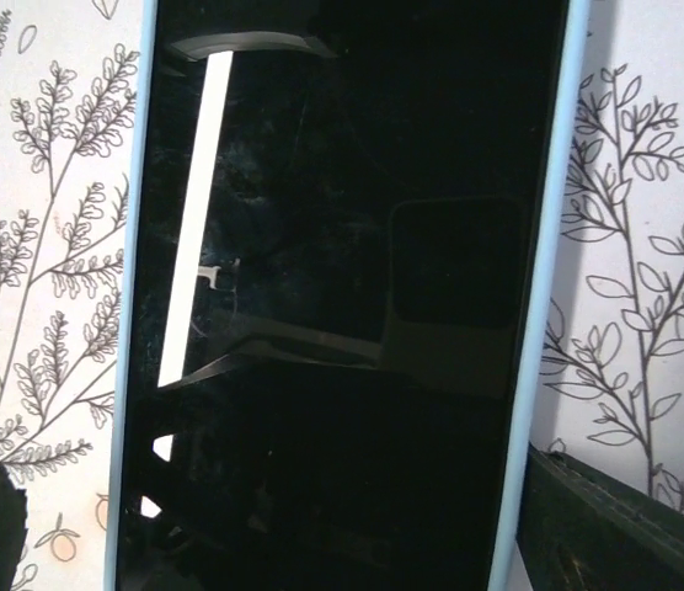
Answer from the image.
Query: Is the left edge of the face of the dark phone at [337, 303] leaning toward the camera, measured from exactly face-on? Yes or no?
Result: No
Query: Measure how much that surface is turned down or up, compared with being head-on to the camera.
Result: Down by 4 degrees
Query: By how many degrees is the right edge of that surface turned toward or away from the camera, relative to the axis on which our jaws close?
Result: Toward the camera by 15 degrees
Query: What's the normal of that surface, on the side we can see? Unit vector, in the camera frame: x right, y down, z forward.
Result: x=-0.15, y=0.06, z=-0.99
